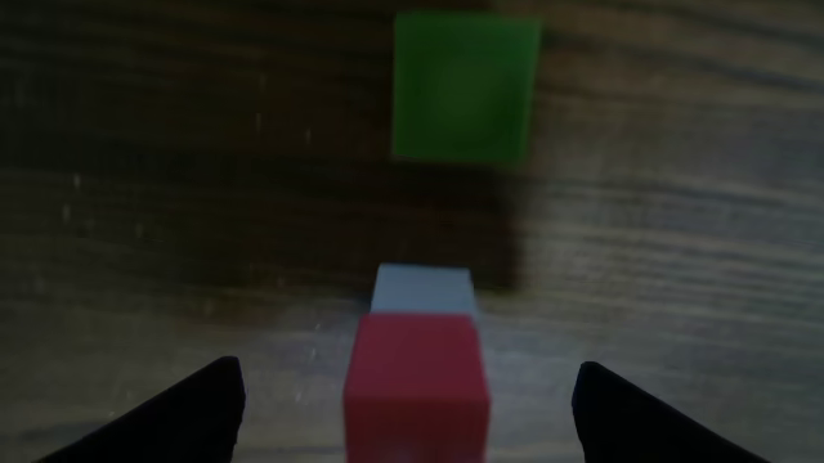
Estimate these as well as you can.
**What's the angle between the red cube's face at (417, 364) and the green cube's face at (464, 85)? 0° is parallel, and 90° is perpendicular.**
88°

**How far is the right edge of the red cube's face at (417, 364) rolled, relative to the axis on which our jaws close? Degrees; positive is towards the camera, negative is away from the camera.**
-1

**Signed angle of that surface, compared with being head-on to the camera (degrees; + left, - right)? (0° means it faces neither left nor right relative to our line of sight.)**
-2

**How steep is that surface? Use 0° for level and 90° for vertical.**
88°

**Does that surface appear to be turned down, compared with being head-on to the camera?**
No

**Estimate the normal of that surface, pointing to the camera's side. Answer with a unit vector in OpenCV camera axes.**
x=0.01, y=-0.92, z=-0.38

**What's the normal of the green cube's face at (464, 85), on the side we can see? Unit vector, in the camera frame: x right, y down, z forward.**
x=0.00, y=0.35, z=-0.94

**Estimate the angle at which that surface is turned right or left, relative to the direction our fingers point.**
Right by 2°

